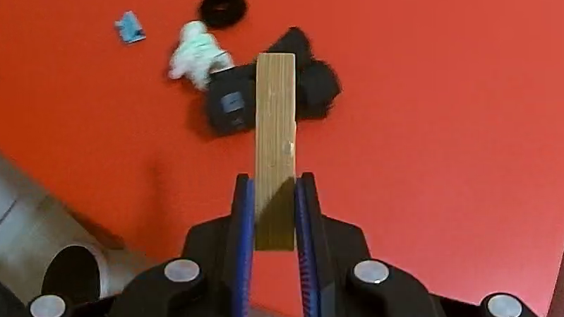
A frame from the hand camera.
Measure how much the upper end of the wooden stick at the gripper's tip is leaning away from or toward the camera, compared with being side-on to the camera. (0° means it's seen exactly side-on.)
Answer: Away by 6°
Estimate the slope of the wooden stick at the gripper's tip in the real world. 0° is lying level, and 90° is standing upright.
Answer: 20°
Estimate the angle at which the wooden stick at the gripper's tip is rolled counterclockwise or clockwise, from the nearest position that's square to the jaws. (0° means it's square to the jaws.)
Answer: 0°
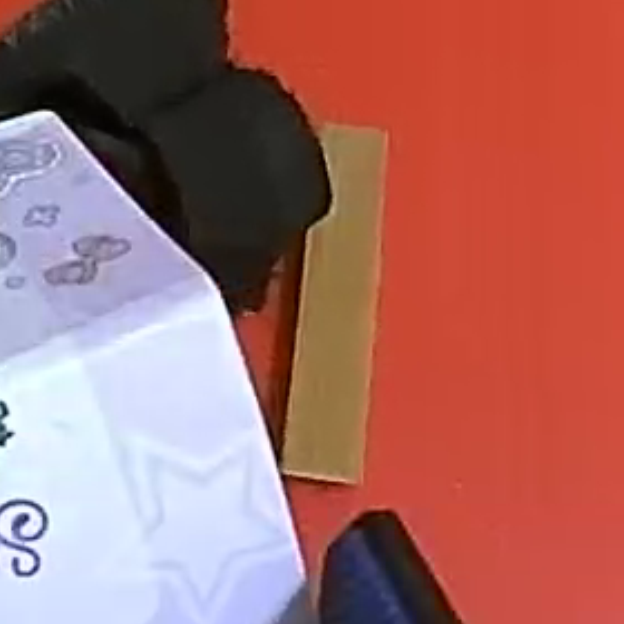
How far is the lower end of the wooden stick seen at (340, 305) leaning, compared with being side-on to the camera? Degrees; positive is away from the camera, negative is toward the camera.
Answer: -30
